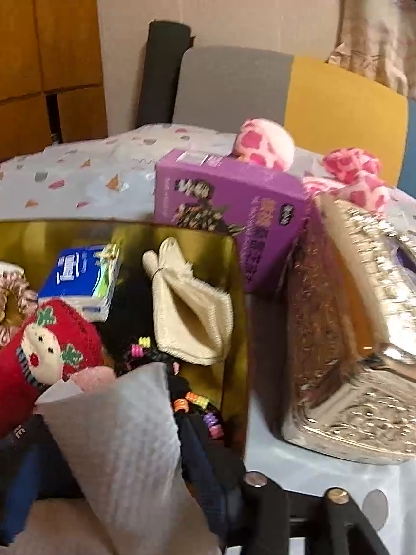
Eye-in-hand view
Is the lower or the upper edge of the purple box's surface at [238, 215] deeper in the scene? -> Lower.
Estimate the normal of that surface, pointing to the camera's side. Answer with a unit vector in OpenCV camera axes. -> x=-0.19, y=0.55, z=-0.81
